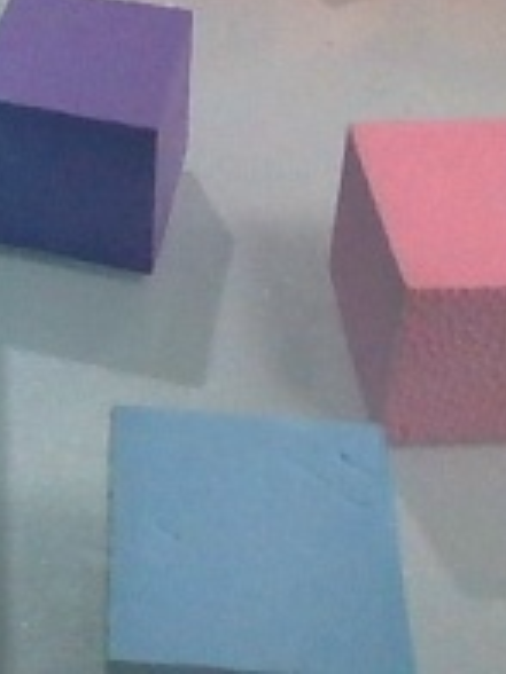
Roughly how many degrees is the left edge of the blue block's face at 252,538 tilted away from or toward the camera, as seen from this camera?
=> 6 degrees toward the camera
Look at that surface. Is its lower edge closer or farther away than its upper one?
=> closer
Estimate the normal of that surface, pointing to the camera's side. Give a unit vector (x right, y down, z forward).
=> x=0.09, y=-0.62, z=-0.78
